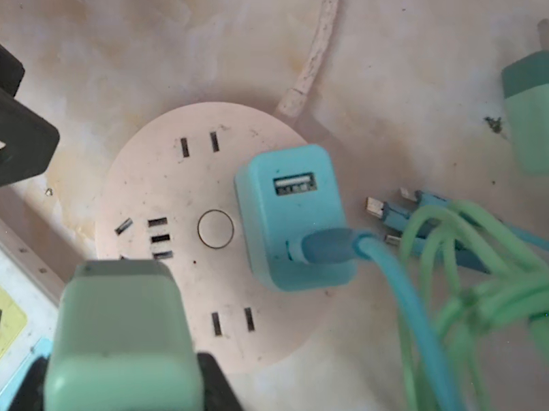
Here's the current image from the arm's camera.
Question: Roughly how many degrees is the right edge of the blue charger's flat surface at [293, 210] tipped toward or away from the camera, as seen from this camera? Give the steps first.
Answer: Normal (right, down, forward): [0.16, -0.08, -0.98]
Result: 11 degrees away.

